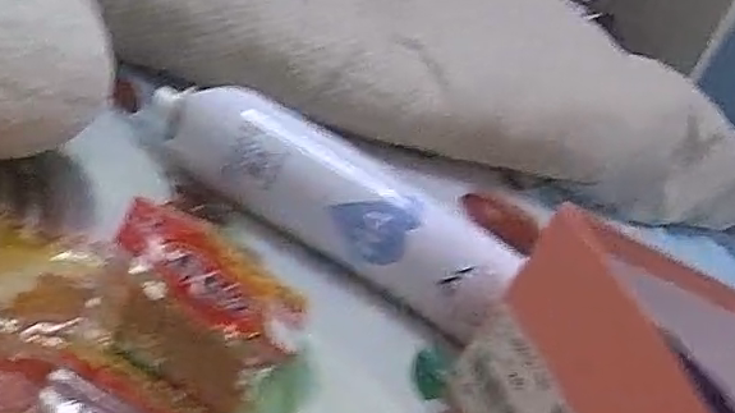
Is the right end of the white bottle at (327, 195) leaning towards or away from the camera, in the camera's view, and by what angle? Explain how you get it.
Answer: Ends: right (500, 302); left (147, 99)
Axis, left to right (right, down, forward): [0.87, 0.48, 0.08]
Result: away by 2°
